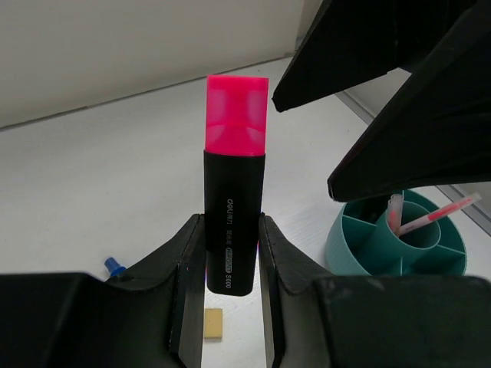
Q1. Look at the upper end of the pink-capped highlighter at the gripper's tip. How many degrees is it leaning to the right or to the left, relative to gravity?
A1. 0 deg.

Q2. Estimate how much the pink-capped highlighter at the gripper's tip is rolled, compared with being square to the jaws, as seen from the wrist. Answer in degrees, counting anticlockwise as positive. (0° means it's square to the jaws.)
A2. -7

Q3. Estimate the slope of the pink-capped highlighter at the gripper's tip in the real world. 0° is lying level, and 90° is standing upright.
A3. 54 deg.

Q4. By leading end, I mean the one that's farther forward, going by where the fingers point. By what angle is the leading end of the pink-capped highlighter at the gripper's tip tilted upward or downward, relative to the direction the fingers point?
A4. 57 deg up.

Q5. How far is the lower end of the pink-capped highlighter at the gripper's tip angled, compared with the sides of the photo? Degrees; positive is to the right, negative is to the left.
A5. -5

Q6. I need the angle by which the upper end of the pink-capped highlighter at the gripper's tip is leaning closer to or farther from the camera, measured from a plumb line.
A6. 36 deg farther.

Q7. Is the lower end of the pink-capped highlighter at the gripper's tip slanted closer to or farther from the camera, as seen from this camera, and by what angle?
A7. 20 deg farther.

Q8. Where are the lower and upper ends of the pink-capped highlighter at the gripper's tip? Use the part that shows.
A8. (226, 295) and (244, 76)

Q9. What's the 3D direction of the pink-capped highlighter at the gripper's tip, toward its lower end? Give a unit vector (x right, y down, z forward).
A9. (-0.09, 0.95, 0.29)

